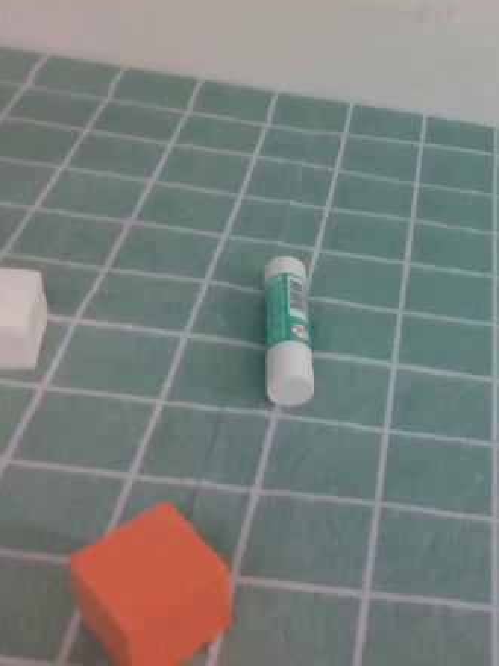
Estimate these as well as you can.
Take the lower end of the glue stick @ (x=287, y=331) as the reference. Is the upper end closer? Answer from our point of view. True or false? false
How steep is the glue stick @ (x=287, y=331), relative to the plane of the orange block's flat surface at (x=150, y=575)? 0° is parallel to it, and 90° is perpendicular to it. 1 deg
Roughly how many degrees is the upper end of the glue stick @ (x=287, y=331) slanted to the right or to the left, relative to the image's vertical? left by 3 deg
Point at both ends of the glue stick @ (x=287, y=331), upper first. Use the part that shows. (x=283, y=256) and (x=292, y=405)
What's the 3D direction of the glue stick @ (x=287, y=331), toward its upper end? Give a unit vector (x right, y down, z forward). [-0.01, -0.68, 0.73]
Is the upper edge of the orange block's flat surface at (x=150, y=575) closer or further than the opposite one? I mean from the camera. further
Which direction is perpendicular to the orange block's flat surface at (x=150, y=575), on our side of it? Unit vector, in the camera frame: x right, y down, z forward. [0.03, -0.71, -0.70]
